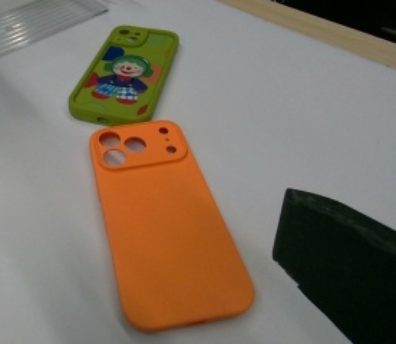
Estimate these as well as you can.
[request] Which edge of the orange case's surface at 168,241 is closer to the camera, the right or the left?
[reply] left
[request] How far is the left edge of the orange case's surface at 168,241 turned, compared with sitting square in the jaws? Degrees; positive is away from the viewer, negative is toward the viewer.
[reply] 4
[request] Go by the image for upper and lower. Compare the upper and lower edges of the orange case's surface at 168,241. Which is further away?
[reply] upper
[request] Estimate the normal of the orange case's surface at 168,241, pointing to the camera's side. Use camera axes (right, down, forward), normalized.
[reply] x=0.19, y=-0.60, z=-0.78
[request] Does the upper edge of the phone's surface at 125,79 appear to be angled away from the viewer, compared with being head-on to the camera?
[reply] yes
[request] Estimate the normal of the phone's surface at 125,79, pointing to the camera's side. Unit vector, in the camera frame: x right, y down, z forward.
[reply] x=0.19, y=-0.62, z=-0.76
